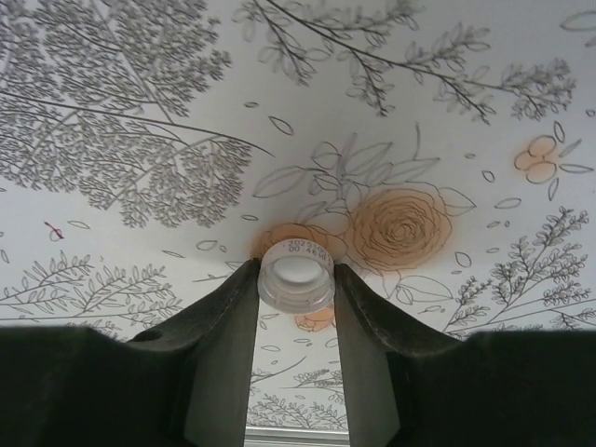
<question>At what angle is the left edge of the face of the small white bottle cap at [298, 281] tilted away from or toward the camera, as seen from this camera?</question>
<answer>toward by 2°</answer>
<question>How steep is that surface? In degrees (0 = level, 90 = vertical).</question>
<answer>14°</answer>
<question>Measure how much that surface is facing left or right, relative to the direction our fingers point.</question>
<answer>right by 3°</answer>
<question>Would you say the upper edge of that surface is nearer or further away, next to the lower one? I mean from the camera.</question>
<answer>nearer</answer>
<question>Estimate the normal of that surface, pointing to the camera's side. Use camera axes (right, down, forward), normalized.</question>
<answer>x=0.03, y=0.35, z=-0.93</answer>
